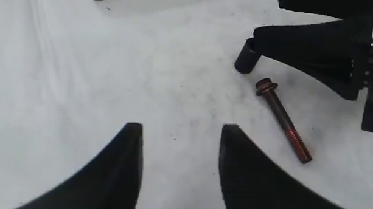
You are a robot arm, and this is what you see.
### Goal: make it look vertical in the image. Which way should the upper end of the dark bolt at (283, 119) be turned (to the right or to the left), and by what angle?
Turn it right by 29°.

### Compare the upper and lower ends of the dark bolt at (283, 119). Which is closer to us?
Lower.

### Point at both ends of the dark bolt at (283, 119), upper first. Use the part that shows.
(262, 80) and (307, 162)

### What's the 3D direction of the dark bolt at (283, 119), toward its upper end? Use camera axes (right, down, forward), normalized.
x=-0.34, y=-0.88, z=0.33

